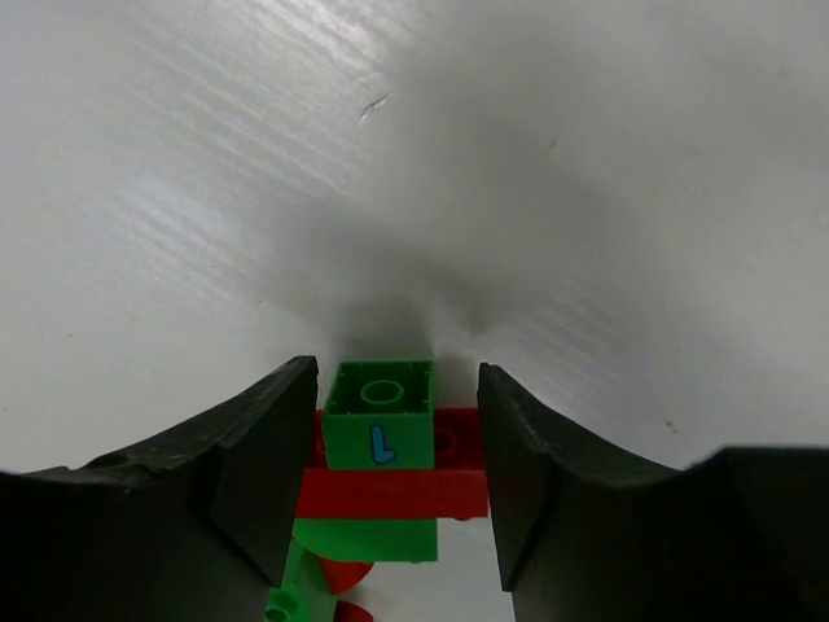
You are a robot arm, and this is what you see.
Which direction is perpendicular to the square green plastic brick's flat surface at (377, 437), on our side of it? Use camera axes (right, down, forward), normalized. x=-0.03, y=0.39, z=-0.92
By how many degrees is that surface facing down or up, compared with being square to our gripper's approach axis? Up by 27°
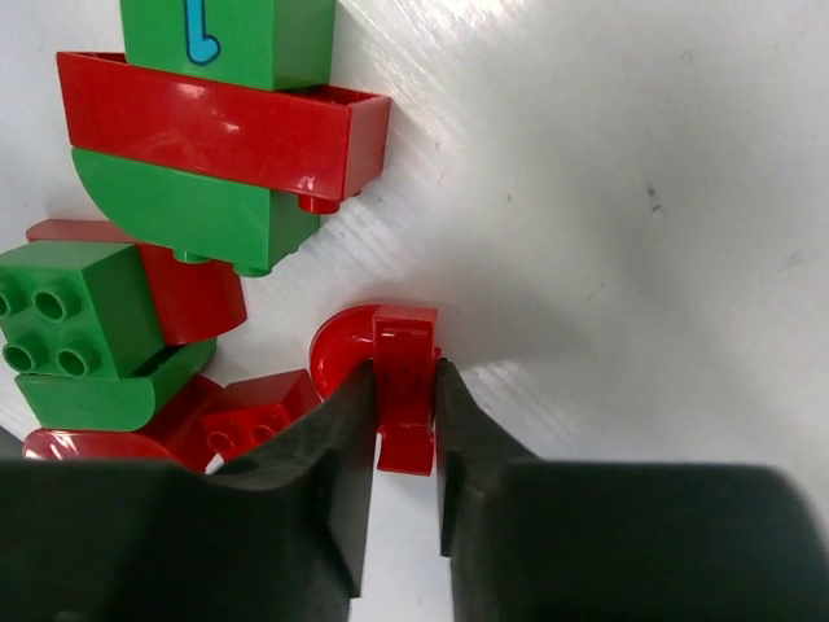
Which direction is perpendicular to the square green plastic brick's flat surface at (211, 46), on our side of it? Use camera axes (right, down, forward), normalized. x=-0.19, y=0.44, z=-0.88
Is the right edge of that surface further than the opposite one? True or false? False
